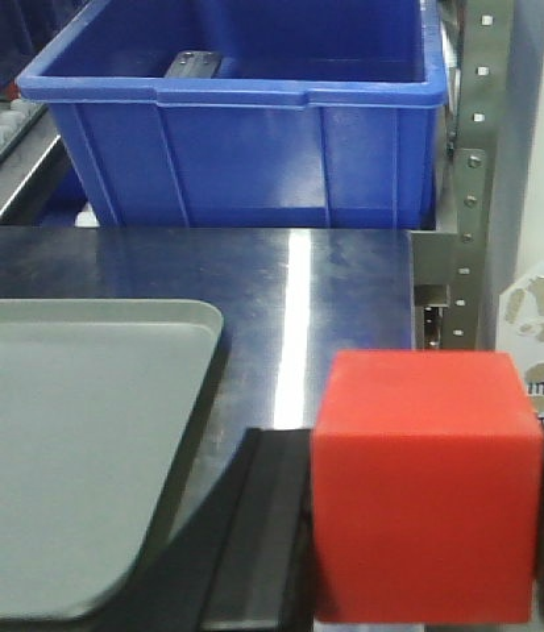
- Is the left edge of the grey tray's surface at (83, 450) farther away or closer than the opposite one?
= Farther away
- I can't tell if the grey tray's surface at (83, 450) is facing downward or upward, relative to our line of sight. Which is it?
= Up
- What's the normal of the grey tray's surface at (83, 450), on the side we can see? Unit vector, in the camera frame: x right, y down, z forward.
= (-0.10, -0.79, -0.61)
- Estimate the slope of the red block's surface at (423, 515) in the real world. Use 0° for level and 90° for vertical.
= 72°
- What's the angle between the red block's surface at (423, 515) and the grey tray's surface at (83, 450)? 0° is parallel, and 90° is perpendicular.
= 71°
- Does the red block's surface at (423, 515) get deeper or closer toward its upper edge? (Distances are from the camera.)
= Closer
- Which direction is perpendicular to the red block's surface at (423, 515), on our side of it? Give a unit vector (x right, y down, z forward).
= (-0.15, 0.32, -0.94)
